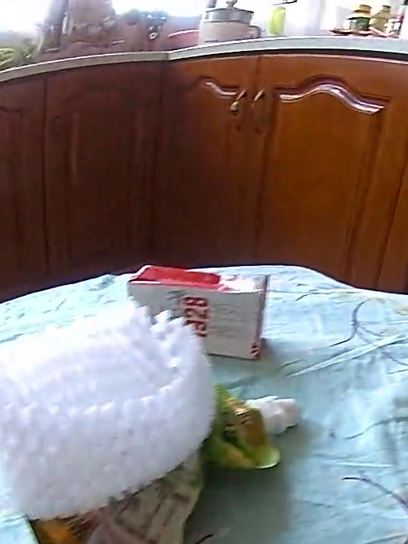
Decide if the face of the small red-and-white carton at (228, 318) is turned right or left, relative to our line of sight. left
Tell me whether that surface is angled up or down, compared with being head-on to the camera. down
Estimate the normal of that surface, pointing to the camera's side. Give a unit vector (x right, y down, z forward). x=-0.30, y=0.30, z=-0.91
